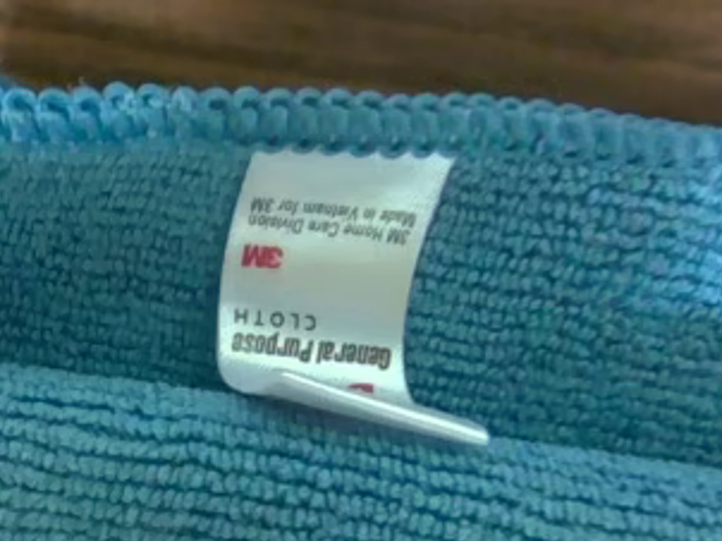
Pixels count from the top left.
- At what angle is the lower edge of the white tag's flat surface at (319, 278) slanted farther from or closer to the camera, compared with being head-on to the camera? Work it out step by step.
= Normal (right, down, forward): [0.32, -0.15, -0.93]
Result: Closer by 9 deg.
